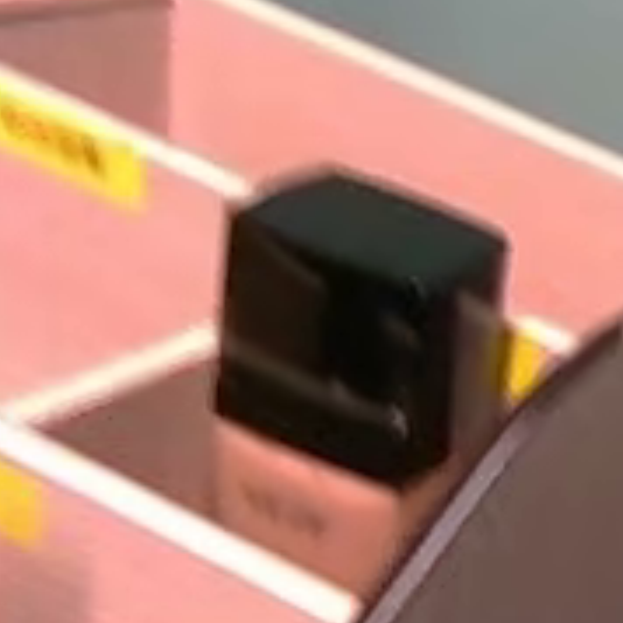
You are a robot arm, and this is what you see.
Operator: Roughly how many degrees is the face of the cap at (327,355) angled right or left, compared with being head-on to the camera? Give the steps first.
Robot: Normal (right, down, forward): [-0.59, 0.37, -0.72]
Result: left by 39 degrees
